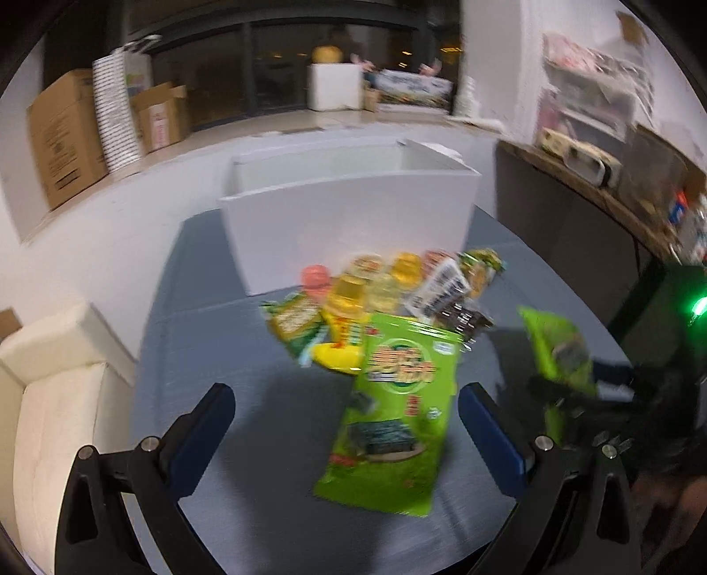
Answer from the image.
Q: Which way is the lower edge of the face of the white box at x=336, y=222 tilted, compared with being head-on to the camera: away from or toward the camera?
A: away from the camera
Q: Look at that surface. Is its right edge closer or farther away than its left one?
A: farther away
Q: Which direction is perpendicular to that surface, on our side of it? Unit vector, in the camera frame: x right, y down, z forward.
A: [0.32, 0.65, -0.69]
